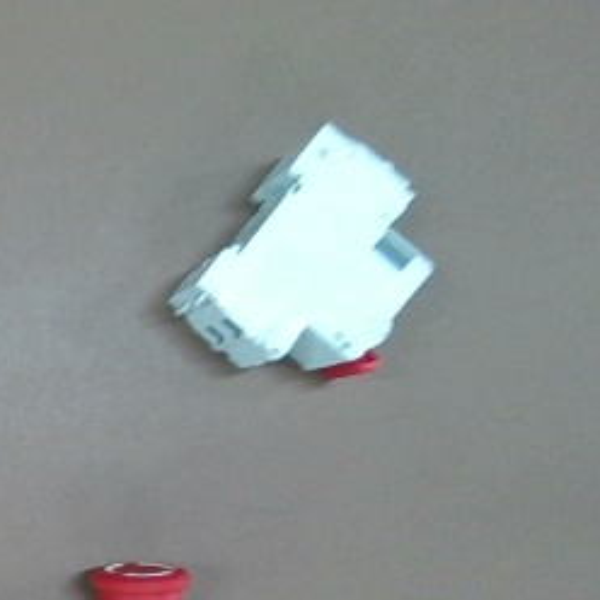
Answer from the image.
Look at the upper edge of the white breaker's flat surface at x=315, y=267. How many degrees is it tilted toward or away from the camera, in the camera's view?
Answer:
12 degrees away from the camera.
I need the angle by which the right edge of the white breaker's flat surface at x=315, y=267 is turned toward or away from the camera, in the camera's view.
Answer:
24 degrees away from the camera.
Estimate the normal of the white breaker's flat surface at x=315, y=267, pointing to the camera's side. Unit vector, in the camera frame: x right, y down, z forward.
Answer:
[0.40, -0.16, -0.90]
